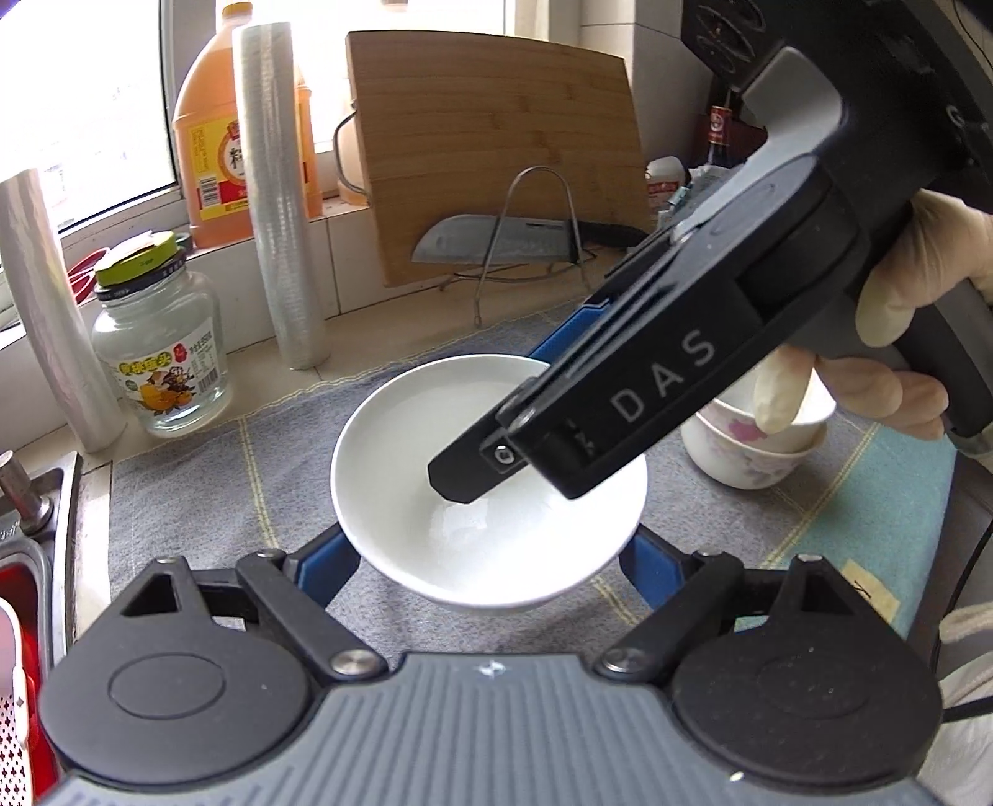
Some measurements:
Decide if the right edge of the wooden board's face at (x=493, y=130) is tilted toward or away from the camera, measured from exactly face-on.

Away from the camera

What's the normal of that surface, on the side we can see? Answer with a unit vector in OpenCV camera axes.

x=0.53, y=0.23, z=-0.81

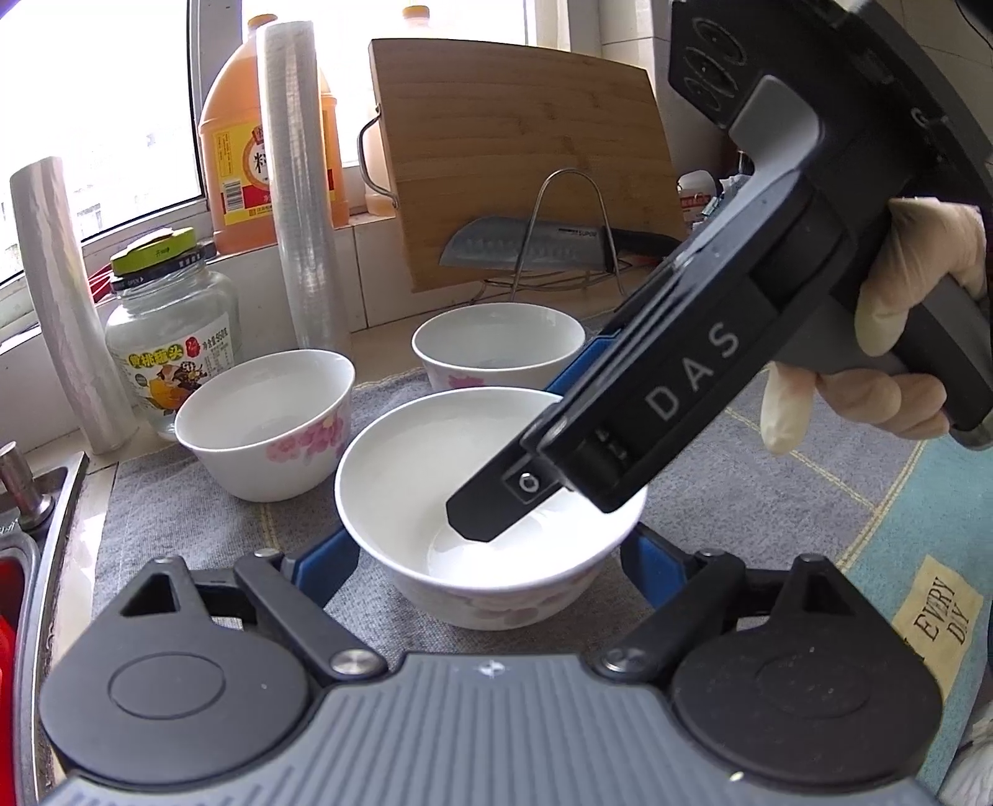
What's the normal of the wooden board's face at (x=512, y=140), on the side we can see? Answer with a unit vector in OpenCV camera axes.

x=0.47, y=0.13, z=-0.88

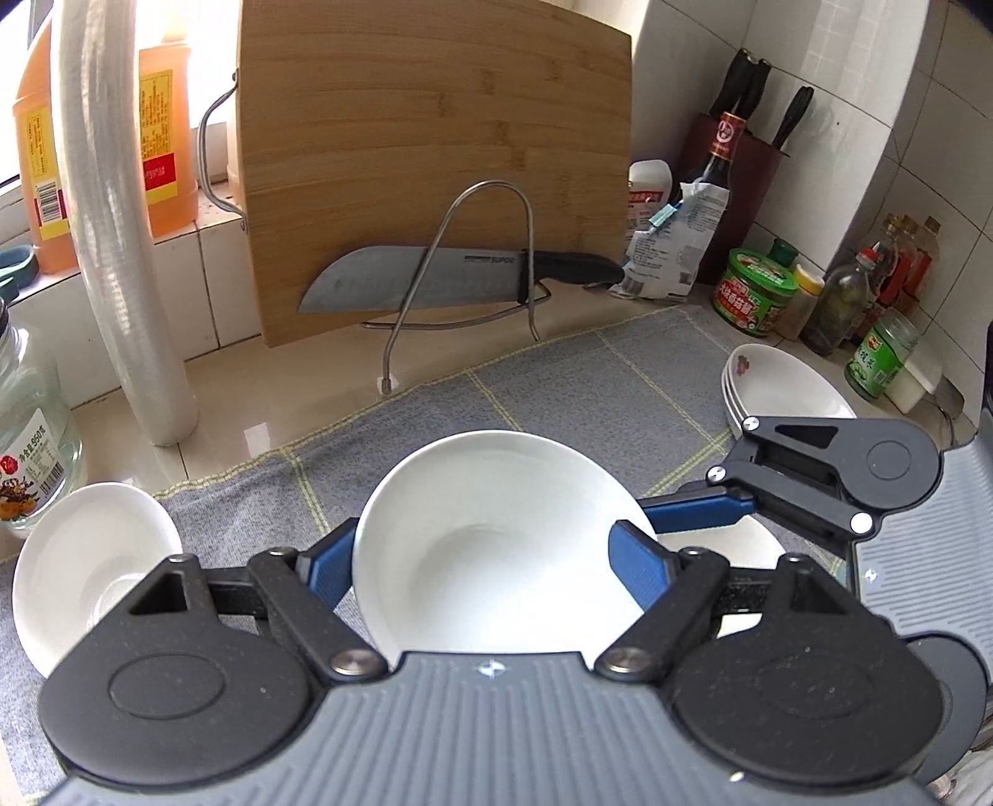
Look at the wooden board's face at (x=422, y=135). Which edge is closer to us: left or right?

The left edge

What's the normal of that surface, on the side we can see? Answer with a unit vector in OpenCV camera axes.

x=0.63, y=0.38, z=-0.68

